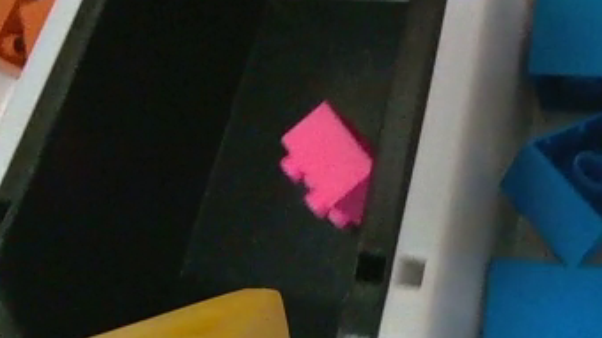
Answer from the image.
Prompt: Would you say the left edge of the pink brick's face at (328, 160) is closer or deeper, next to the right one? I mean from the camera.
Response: Deeper

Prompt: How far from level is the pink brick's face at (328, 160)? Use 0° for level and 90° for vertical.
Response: 2°

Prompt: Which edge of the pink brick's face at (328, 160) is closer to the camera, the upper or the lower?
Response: The lower edge

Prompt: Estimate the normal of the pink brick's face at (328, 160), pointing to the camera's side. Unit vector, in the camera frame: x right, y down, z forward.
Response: [-0.42, -0.28, -0.86]

